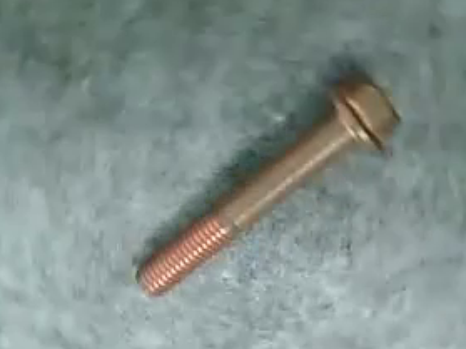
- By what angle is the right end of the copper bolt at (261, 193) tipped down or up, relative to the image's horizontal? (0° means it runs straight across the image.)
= Up by 39°.
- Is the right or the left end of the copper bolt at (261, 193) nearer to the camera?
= Right.
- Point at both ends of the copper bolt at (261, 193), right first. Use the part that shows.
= (385, 93) and (142, 288)
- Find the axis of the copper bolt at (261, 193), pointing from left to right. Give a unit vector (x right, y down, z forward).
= x=0.76, y=-0.62, z=-0.18
